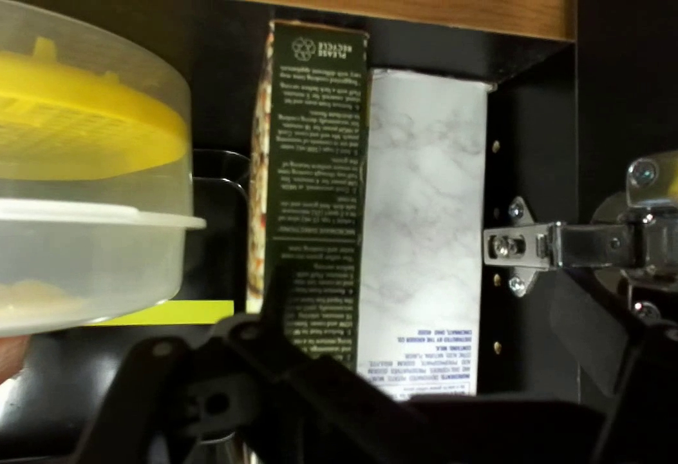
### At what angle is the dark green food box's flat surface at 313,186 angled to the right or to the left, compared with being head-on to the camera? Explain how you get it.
Normal (right, down, forward): x=0.22, y=-0.01, z=-0.98
Result: 10 degrees right

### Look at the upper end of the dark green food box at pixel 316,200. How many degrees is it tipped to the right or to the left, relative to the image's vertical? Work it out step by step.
Ends: upper 313,21; lower 318,370
Result: 1 degree left

